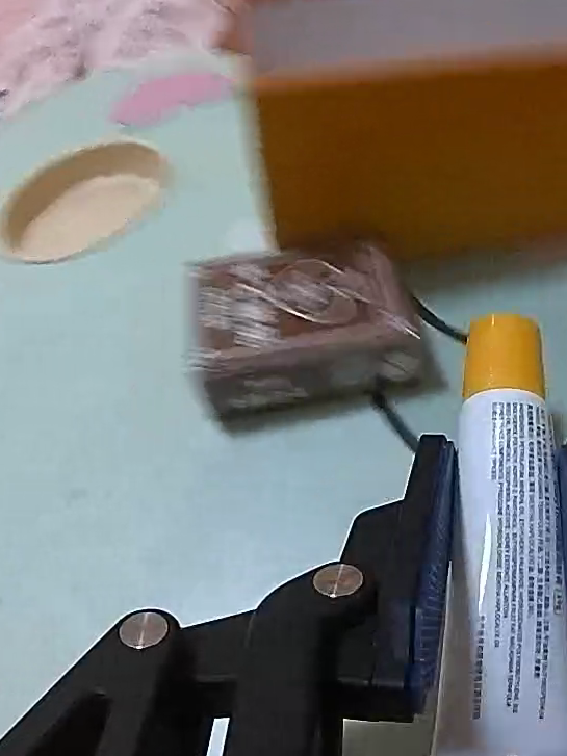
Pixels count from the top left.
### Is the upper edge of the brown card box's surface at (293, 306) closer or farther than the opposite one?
farther

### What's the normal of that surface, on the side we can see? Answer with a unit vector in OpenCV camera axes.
[-0.15, -0.60, -0.79]

